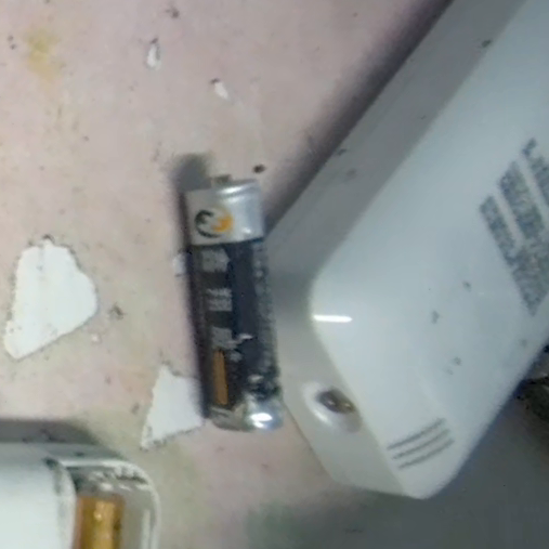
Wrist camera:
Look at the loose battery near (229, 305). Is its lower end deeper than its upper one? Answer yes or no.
Yes.
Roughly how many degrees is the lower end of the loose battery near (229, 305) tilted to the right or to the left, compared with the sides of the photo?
Right by 6°.
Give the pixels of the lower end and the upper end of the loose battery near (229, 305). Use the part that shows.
(242, 431) and (216, 180)
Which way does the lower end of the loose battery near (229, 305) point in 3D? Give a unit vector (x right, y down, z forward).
(0.09, 0.98, 0.15)
